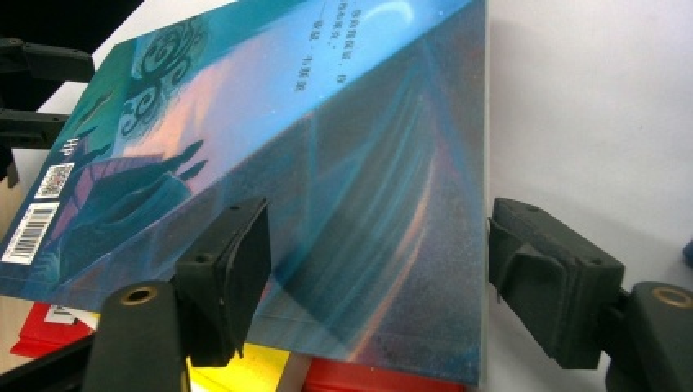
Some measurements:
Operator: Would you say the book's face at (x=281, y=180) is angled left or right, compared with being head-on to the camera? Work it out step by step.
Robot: Normal (right, down, forward): [-0.37, -0.41, -0.83]
Result: left
